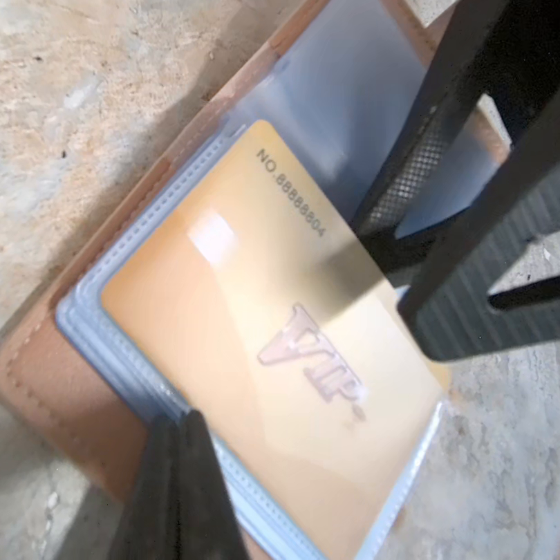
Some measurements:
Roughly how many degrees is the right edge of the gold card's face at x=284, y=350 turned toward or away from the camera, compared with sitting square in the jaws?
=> 20° away from the camera
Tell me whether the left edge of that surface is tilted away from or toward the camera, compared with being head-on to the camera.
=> Toward the camera
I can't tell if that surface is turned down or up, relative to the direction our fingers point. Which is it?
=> Up
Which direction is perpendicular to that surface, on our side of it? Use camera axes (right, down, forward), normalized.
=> [0.55, 0.08, -0.83]
